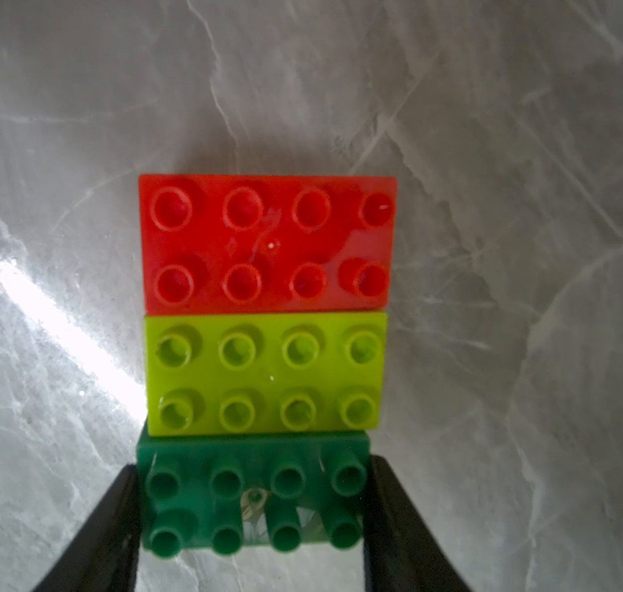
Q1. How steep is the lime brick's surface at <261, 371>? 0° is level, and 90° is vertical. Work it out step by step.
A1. Normal (right, down, forward): x=0.28, y=0.17, z=-0.94
Up: x=0.28, y=0.20, z=-0.94
Result: 1°

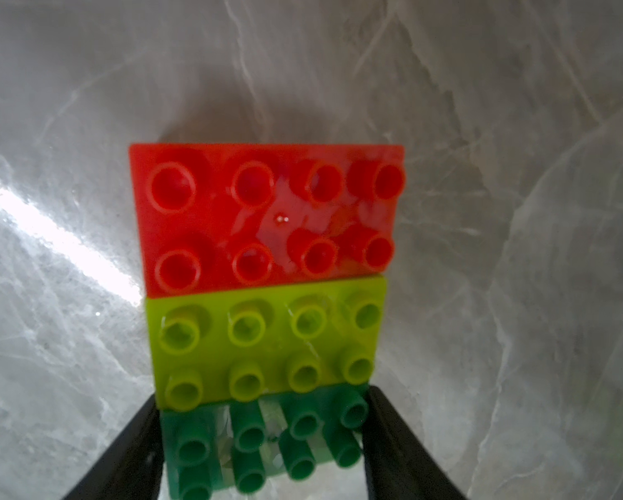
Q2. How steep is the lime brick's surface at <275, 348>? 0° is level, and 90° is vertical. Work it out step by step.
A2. Normal (right, down, forward): x=0.36, y=0.30, z=-0.88
Up: x=0.35, y=0.32, z=-0.88
Result: 1°

